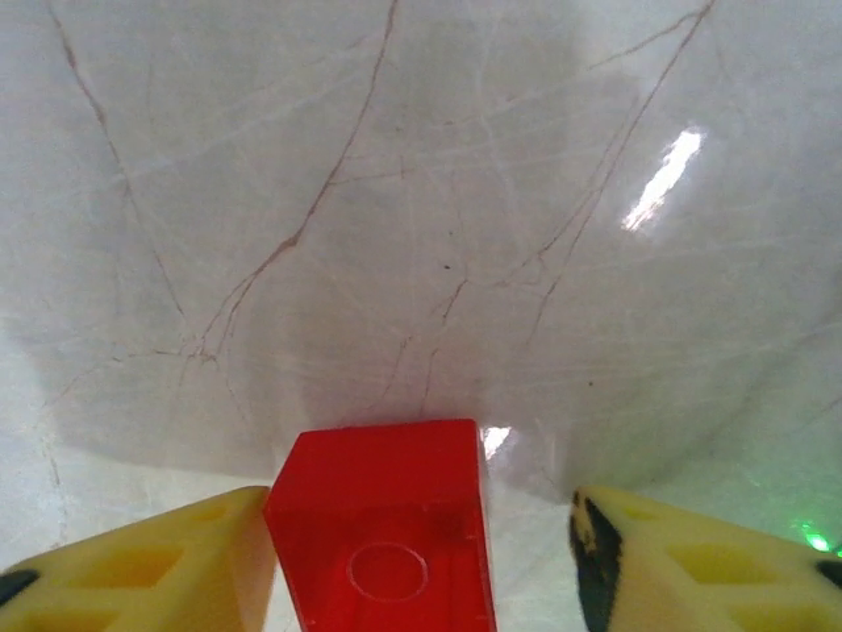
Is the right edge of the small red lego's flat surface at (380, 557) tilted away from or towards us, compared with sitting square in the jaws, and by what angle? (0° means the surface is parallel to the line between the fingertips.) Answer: Towards by 3°
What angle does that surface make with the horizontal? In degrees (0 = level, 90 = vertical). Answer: 3°
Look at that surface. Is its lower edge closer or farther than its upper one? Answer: Farther
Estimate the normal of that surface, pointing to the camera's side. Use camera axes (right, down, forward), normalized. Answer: x=-0.05, y=0.31, z=-0.95
